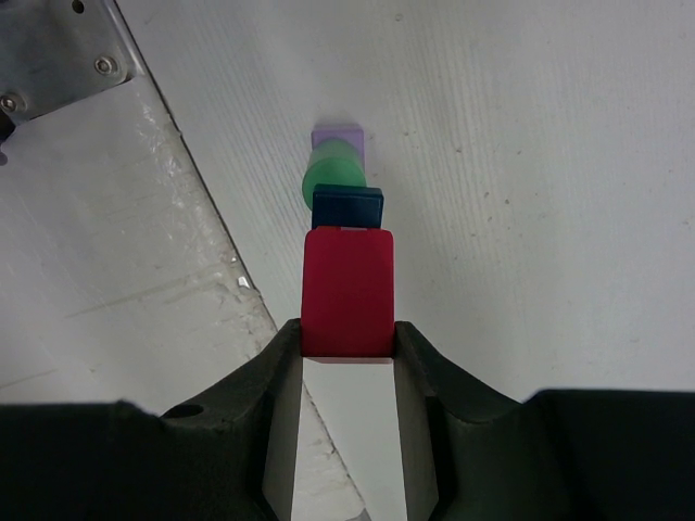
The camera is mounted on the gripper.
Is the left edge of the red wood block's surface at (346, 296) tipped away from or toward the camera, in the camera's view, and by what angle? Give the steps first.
Normal (right, down, forward): (-0.01, -0.26, -0.97)
Result: Away by 1°
